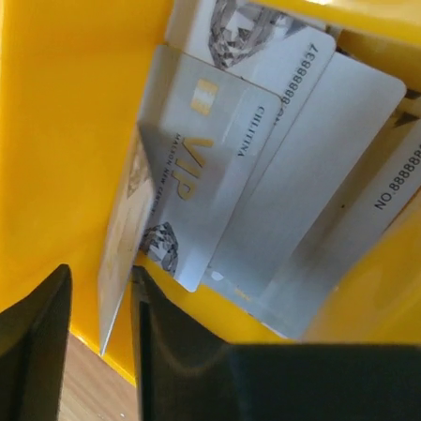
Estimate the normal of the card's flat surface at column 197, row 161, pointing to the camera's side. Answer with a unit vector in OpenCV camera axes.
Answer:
x=-0.49, y=0.27, z=-0.83
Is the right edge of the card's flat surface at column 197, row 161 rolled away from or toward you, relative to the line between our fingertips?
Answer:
toward
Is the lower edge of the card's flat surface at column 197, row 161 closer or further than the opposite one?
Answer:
further
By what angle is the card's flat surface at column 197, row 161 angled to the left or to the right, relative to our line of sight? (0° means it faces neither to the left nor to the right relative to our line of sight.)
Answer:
32° left
